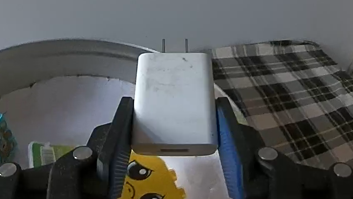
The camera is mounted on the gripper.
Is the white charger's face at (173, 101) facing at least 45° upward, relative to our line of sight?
no
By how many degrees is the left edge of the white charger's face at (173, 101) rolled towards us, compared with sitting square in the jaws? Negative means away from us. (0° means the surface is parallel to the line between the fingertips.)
-5
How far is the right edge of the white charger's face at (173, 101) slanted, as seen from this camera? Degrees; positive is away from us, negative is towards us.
-5
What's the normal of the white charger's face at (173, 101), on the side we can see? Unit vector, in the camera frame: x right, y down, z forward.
(-0.07, -0.42, -0.91)
